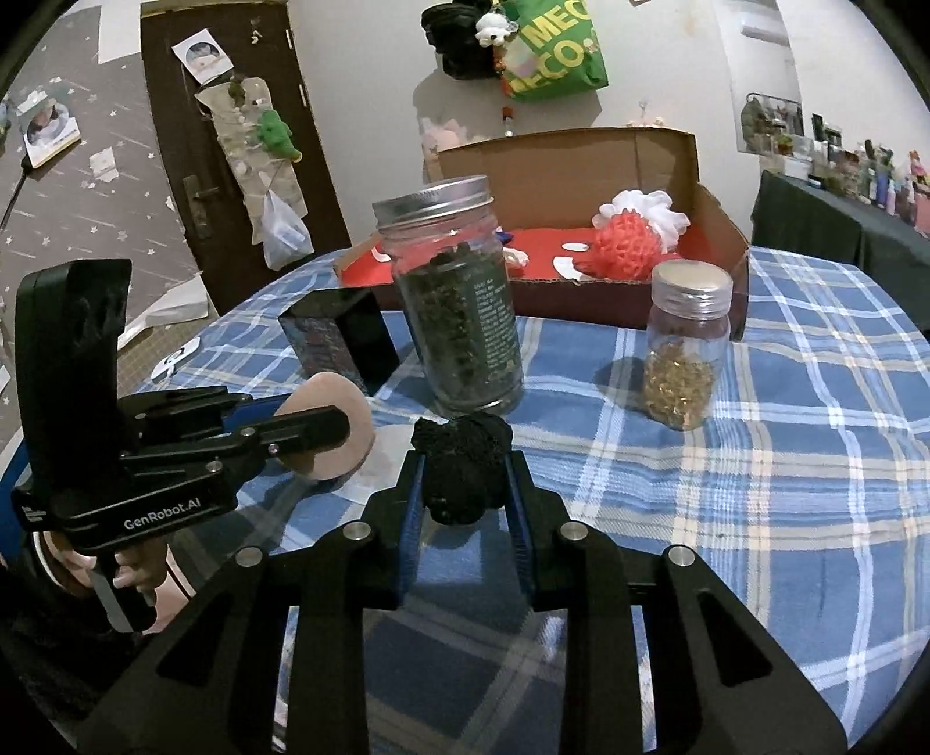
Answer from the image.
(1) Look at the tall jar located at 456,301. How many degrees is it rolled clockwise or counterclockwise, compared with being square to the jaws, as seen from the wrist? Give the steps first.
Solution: Ends: lower 485,417; upper 426,185
Axis, upper to lower (right, down, forward): (0.22, 0.80, 0.56)
Fingers: (-0.01, -0.27, 0.96)
Result: Counterclockwise by 14 deg
